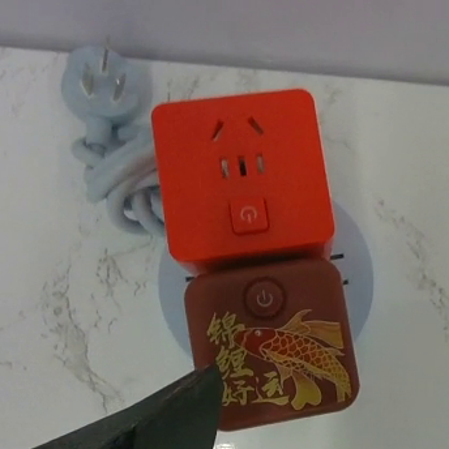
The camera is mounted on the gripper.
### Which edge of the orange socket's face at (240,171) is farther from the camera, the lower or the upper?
Upper.

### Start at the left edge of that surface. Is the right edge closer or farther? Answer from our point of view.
Closer.

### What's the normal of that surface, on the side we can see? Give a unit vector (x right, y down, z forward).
[-0.18, -0.22, -0.96]

